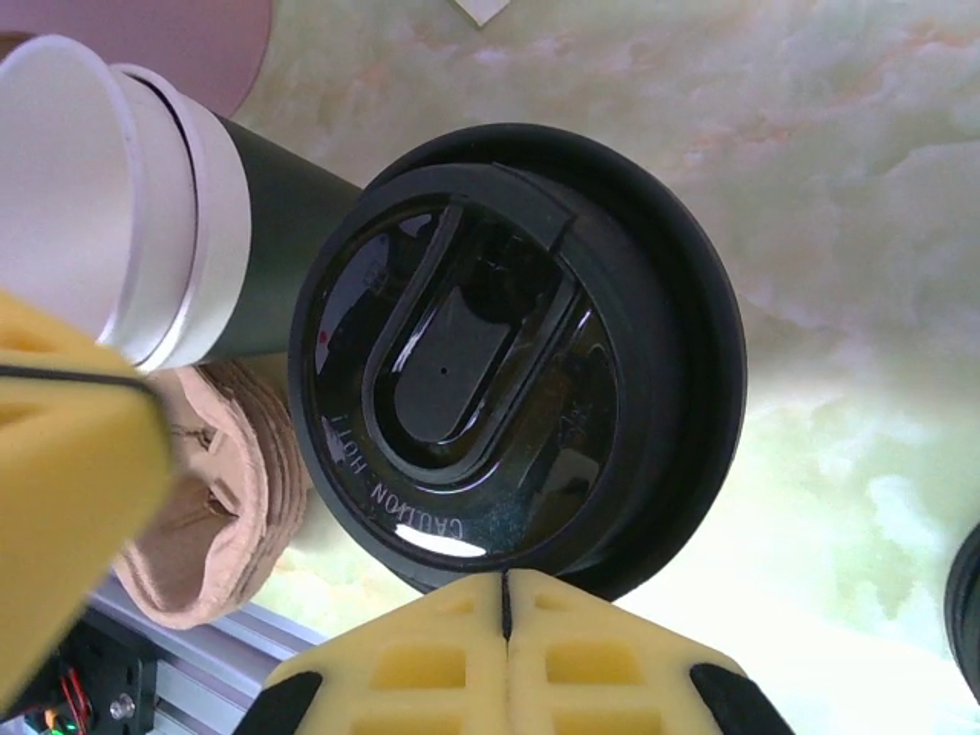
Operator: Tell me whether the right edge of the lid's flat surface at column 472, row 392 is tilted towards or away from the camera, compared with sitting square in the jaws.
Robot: Towards.
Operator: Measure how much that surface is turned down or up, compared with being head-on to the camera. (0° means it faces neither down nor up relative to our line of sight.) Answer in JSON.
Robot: {"direction": "down", "degrees": 3}
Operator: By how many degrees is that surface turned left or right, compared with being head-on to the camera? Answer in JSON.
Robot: {"direction": "left", "degrees": 32}
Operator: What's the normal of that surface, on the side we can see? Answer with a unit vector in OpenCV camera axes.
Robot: x=-0.50, y=0.01, z=-0.87
